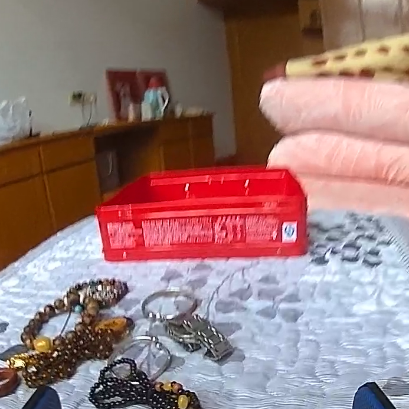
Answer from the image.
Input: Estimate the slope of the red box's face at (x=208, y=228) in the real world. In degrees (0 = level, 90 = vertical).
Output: 89 deg
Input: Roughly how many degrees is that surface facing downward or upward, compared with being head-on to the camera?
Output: down by 17 deg
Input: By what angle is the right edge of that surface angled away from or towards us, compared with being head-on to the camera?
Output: towards by 7 deg
